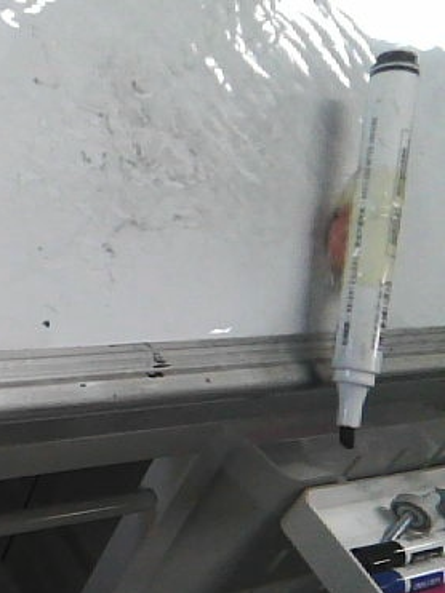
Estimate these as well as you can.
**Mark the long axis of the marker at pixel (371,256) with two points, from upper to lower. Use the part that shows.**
(397,50) and (346,447)

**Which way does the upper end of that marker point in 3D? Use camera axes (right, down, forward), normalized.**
(0.12, -0.97, 0.22)

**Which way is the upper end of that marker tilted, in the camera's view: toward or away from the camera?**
Away

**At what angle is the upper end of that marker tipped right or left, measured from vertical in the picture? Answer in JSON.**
{"direction": "right", "degrees": 7}

